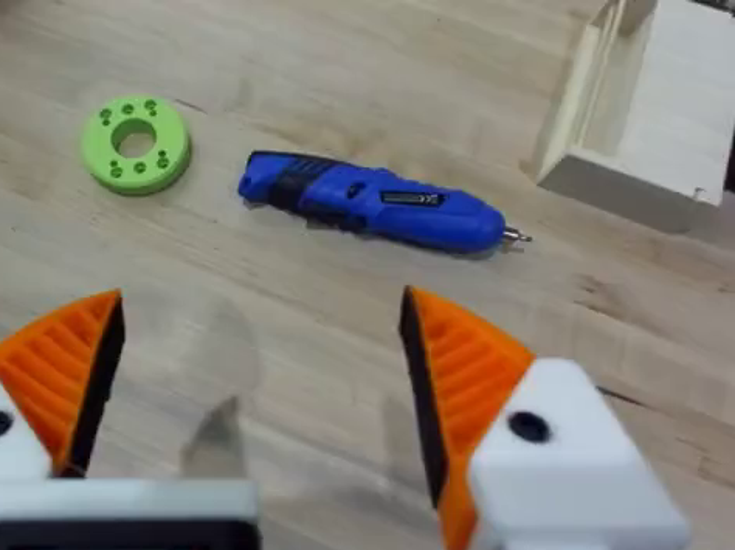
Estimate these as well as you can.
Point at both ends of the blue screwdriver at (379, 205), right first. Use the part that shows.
(530, 241) and (242, 171)
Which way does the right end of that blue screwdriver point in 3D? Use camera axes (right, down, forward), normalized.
[0.96, 0.26, 0.07]
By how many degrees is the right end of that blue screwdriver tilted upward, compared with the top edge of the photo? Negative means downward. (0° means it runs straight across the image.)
-14
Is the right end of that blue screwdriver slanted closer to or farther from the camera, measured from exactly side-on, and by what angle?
3° farther from the camera.
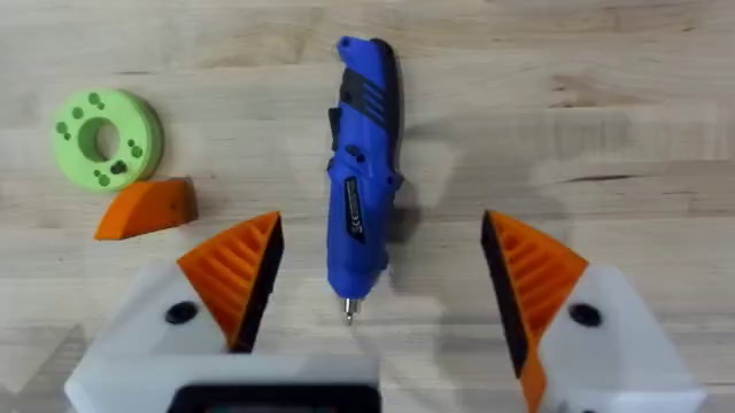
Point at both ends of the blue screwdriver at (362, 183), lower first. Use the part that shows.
(349, 324) and (376, 39)
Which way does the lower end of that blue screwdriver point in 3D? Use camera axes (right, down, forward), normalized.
[-0.09, 0.99, 0.04]
